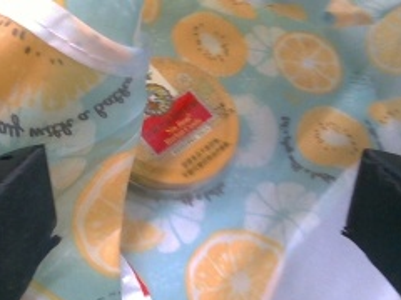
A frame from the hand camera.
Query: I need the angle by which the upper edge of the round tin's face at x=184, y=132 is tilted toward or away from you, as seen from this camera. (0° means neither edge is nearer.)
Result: 30° away.
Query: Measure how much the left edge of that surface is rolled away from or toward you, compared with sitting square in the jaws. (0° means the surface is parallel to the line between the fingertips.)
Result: 11° toward.
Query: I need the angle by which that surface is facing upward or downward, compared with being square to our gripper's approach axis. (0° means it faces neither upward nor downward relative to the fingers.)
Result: 37° up.
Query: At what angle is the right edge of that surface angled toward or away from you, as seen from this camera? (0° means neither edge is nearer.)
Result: 14° away.
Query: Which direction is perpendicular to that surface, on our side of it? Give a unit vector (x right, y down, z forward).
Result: [0.25, -0.45, -0.86]
